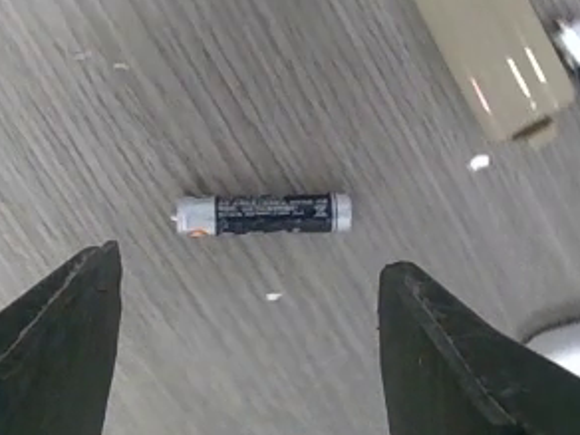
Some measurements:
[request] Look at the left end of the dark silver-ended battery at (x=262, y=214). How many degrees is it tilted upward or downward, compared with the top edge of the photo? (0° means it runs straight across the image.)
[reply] downward by 3 degrees
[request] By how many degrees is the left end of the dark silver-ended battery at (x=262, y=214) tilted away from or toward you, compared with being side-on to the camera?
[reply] 0 degrees
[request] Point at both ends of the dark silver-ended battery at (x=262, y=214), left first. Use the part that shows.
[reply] (x=173, y=219) and (x=350, y=210)
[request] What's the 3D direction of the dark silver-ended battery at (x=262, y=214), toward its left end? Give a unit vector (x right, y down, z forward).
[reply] [-1.00, 0.05, -0.04]
